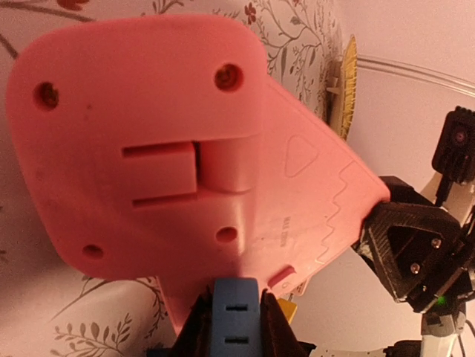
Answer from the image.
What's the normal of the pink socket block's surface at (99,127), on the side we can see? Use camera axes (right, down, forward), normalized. x=0.34, y=0.49, z=-0.80
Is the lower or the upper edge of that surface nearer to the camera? Upper
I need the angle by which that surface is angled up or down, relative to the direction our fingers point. Down by 5 deg
